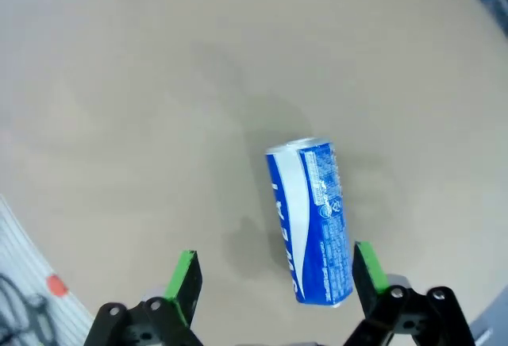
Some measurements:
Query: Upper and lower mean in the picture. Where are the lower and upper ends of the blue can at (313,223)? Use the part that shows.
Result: (325,308) and (299,139)
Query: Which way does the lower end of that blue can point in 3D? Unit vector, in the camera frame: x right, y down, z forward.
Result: x=0.19, y=0.98, z=0.11
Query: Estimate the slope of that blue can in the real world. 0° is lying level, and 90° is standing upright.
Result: 0 degrees
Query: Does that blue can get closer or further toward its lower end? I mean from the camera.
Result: further
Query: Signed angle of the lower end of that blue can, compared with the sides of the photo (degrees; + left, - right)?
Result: -9
